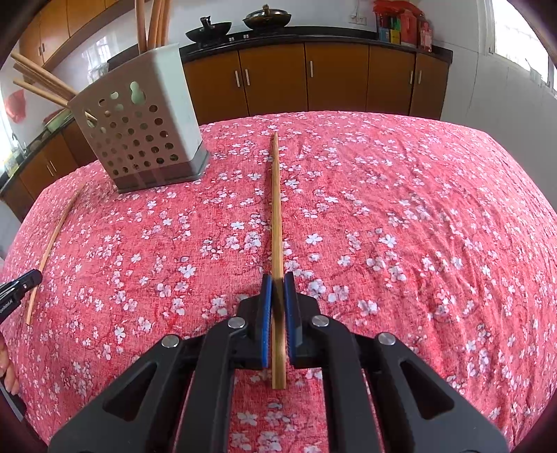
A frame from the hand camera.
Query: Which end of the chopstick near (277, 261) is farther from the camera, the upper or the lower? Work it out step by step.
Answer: Ends: upper (275, 132); lower (280, 389)
Axis, lower to upper (right, down, forward): (-0.02, -0.75, 0.66)
Result: upper
